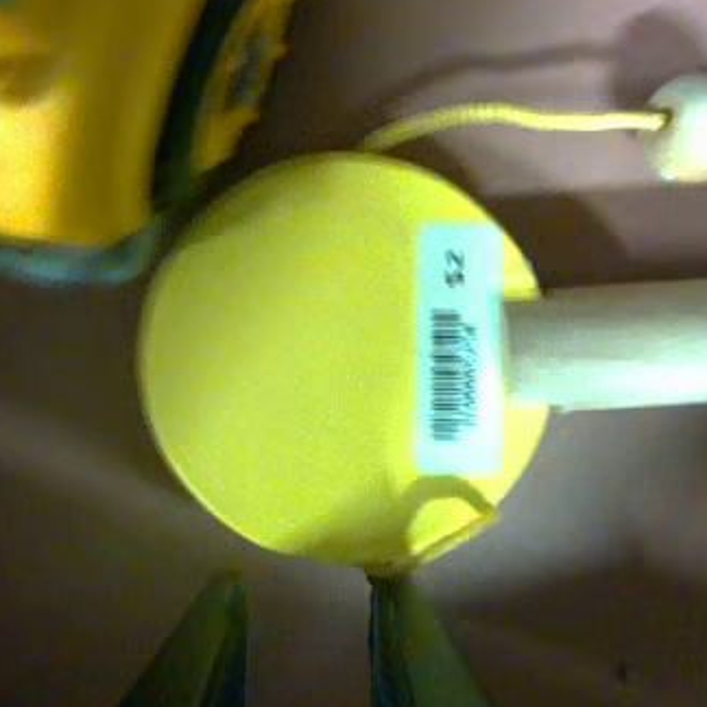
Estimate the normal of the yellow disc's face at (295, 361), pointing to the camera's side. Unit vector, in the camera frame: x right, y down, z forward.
[0.01, 0.18, -0.98]

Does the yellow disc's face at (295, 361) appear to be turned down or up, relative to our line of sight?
down

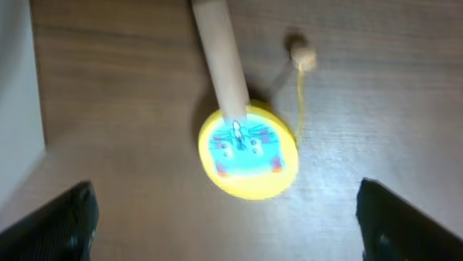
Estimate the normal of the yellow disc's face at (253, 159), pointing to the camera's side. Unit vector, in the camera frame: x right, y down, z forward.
[-0.08, 0.47, -0.88]

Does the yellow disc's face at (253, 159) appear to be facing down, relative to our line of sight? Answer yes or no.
yes

